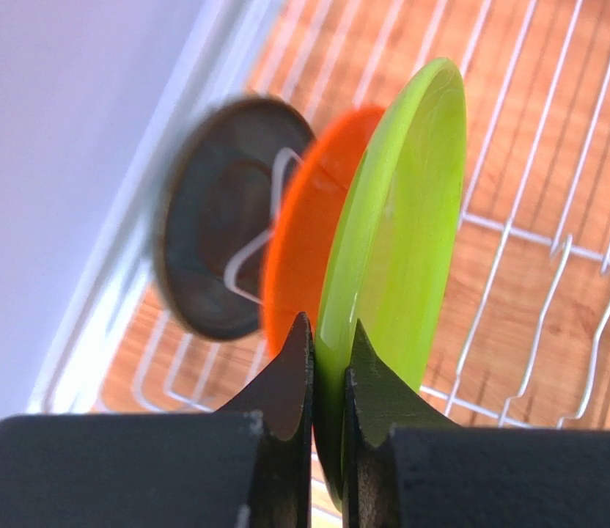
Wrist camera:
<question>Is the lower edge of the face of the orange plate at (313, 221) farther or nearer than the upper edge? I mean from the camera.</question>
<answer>Farther</answer>
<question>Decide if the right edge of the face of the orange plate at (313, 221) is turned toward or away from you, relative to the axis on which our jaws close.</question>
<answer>Away from me</answer>
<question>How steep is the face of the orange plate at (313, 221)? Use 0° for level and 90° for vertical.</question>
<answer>65 degrees</answer>
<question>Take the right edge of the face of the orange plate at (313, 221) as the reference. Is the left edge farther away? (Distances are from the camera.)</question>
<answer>No</answer>
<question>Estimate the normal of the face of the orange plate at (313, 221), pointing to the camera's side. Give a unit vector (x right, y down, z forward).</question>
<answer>x=0.72, y=0.27, z=-0.64</answer>
